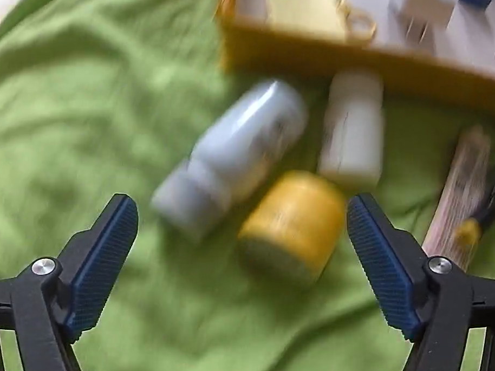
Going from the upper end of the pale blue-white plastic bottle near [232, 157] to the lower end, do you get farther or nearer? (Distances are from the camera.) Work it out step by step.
Ends: lower [171, 226]; upper [293, 87]
Axis, upper to lower (right, down, forward): (-0.62, 0.75, -0.22)
Result: nearer
